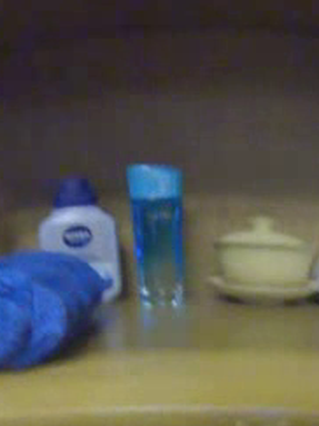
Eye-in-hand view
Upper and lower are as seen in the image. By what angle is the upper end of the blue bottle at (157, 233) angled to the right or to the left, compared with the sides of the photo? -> Left by 3°
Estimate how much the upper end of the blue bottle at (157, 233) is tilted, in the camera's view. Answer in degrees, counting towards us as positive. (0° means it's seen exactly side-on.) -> 7
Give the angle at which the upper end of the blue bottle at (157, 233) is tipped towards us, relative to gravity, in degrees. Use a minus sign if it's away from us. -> 3
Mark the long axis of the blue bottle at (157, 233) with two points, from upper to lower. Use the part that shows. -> (153, 163) and (161, 305)
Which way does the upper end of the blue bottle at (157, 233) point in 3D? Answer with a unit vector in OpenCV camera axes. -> (-0.05, -1.00, -0.07)
